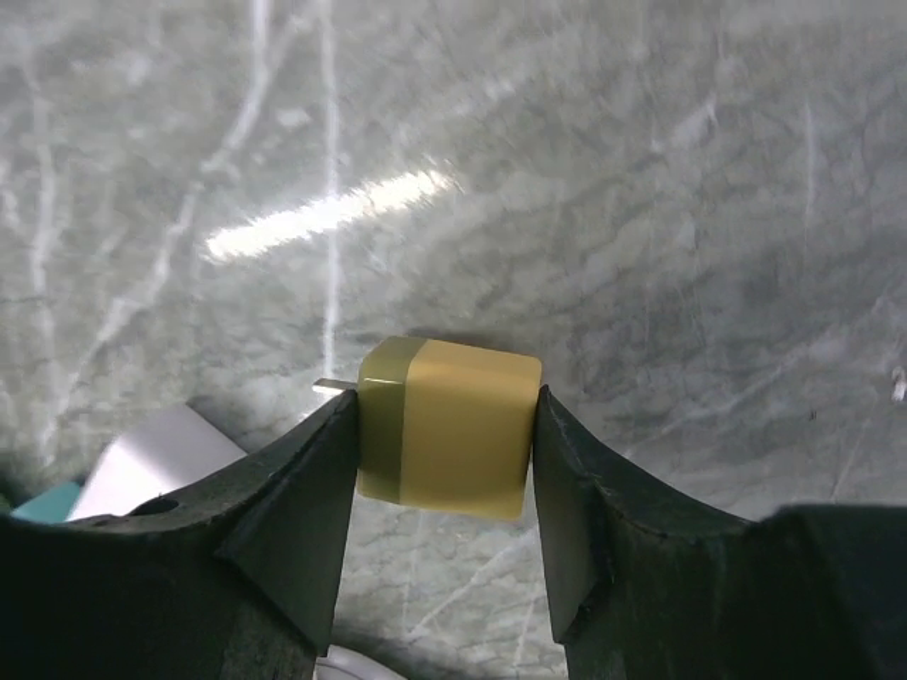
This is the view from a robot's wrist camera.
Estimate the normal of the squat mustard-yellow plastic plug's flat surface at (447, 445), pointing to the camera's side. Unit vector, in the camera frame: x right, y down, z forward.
(-0.13, 0.28, -0.95)
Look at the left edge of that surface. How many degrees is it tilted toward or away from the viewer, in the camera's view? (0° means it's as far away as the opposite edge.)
Away by 9°
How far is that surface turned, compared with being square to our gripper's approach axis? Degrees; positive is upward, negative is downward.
34
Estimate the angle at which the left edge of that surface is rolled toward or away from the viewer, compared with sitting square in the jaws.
Away by 6°
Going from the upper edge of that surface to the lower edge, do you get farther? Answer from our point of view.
Yes
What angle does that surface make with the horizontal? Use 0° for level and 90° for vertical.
5°
